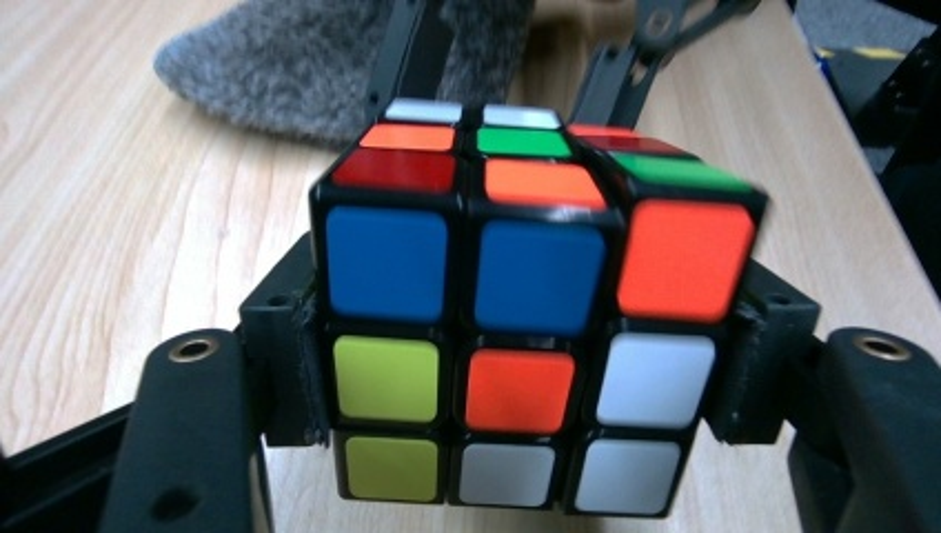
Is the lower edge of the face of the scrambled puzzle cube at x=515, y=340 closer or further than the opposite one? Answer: further
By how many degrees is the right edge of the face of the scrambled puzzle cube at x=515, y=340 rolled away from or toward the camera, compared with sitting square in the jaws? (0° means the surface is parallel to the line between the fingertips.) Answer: 0°
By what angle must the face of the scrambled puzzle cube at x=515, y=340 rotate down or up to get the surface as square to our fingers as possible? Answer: turn it up by 2°
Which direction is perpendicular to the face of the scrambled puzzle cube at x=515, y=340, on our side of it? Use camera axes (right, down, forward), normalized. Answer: x=0.00, y=0.36, z=-0.93
